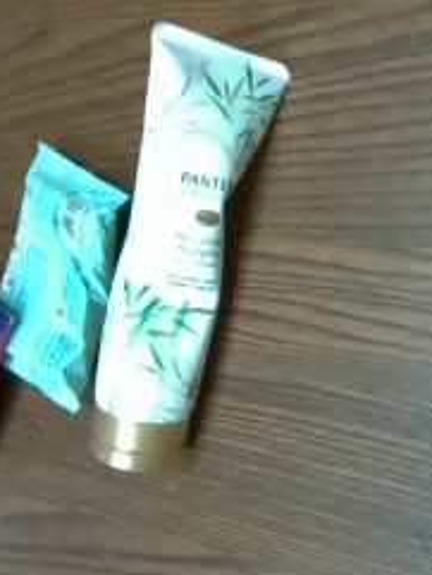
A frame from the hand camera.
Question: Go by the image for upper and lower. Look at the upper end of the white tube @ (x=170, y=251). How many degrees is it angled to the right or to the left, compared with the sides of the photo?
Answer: 12° to the right

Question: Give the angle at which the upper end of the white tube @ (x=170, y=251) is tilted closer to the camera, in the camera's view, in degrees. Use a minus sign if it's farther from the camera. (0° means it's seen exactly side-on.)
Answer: 6

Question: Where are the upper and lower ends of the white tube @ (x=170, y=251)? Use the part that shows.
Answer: (x=216, y=36) and (x=125, y=469)

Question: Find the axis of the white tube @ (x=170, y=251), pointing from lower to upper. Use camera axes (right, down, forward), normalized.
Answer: x=0.21, y=-0.97, z=-0.12

